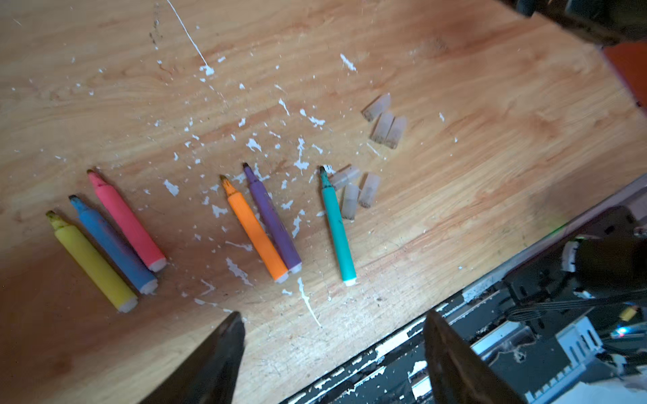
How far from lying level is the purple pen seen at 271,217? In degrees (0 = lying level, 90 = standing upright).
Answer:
0°.
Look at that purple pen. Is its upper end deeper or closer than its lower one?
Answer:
Deeper.
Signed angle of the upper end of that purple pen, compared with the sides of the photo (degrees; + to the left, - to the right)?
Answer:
26
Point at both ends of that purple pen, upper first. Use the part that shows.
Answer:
244,162 and 298,272
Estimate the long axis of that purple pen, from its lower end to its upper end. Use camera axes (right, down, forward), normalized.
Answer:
[-0.49, -0.86, 0.12]
